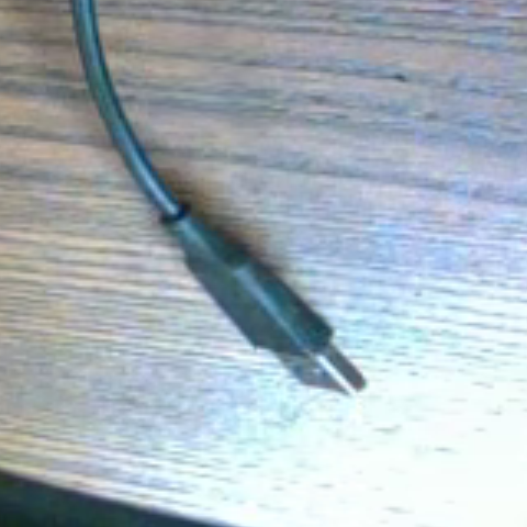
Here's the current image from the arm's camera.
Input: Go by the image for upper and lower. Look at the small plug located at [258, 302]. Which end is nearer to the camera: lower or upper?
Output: The upper end.
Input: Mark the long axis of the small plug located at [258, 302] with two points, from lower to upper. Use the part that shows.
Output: [351, 394] and [175, 218]
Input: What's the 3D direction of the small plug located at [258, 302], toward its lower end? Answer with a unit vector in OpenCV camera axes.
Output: (0.58, 0.70, 0.40)
